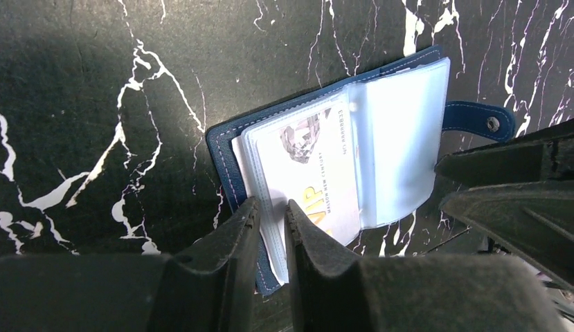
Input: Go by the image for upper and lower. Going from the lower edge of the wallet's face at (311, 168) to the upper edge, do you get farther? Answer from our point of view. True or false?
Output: False.
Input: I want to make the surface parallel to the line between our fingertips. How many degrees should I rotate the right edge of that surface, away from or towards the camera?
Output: Turn it towards the camera by 27 degrees.
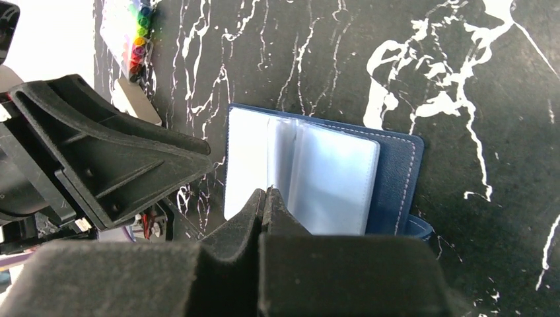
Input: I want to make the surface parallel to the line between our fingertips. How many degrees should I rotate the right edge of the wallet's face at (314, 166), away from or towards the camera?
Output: Turn it away from the camera by 45 degrees.
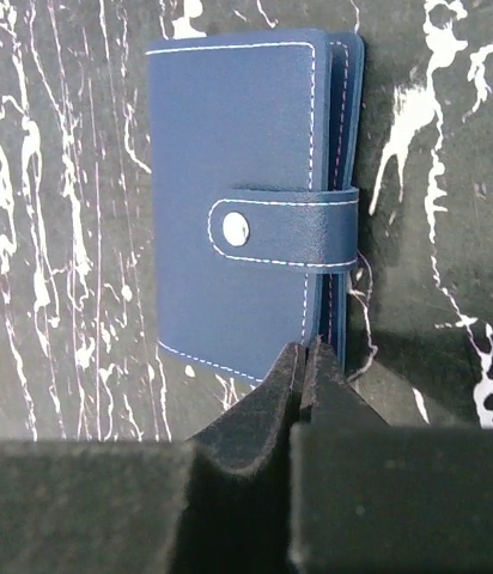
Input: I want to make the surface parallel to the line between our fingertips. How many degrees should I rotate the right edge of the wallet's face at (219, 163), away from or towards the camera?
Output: Turn it away from the camera by 34 degrees.
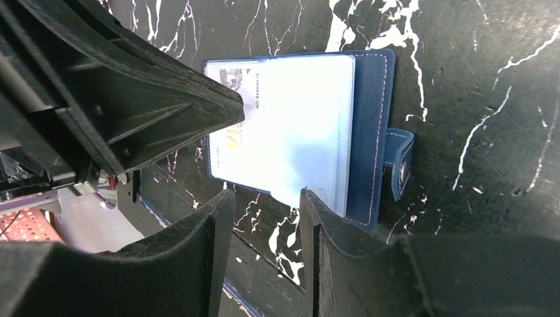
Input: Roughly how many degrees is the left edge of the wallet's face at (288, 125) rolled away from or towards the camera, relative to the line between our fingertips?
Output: Away by 41 degrees.
